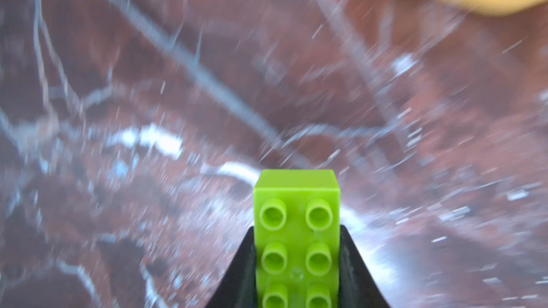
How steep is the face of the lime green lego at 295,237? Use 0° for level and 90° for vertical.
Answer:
0 degrees
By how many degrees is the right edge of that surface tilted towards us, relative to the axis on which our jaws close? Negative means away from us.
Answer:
1
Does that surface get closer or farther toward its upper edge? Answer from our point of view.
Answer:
Closer
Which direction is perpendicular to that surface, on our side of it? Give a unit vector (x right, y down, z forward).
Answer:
(-0.11, 0.19, -0.97)
